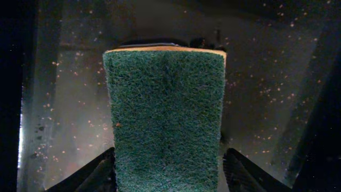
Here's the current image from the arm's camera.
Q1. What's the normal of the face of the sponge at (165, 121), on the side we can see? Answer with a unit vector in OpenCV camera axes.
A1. x=-0.02, y=0.20, z=-0.98

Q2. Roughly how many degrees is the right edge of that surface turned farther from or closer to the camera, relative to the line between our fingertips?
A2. Closer to the camera by 1°

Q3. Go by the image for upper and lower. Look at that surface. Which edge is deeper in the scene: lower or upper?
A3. The lower edge

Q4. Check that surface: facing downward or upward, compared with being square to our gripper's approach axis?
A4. Upward

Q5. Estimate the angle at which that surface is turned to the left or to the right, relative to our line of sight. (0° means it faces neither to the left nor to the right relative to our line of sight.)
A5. To the left by 3°

